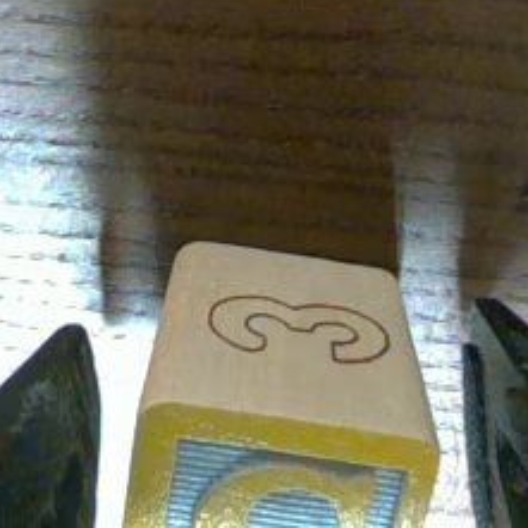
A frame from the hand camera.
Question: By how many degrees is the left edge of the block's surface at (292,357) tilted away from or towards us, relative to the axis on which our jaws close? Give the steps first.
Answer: Normal (right, down, forward): x=0.12, y=-0.82, z=-0.56
Line between the fingertips: x=1.00, y=0.01, z=0.00
Result: 6 degrees towards.

